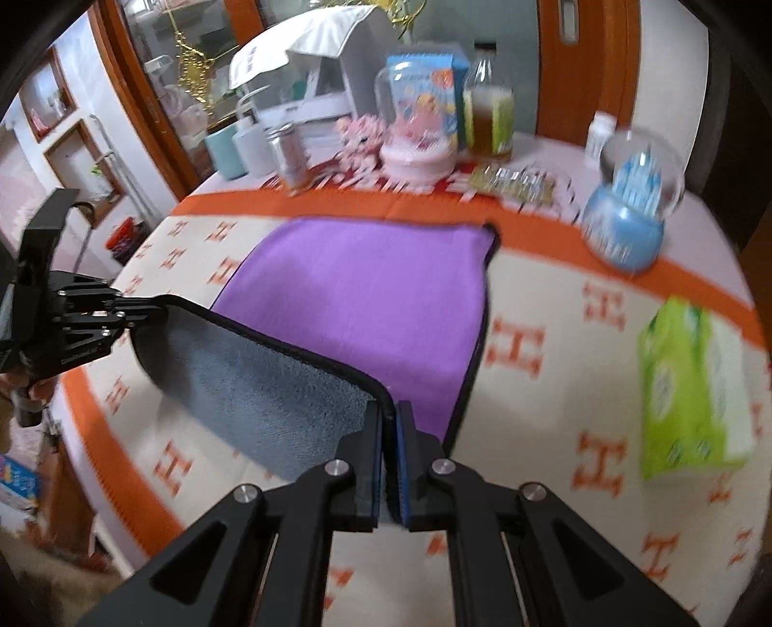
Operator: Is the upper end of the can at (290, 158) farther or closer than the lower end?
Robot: closer
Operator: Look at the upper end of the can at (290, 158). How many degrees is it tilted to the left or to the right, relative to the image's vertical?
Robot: to the left by 17 degrees
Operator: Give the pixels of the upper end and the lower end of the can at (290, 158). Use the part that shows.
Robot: (280, 125) and (300, 191)
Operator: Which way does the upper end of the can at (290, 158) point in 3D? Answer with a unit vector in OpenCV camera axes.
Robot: (-0.14, -0.70, -0.70)
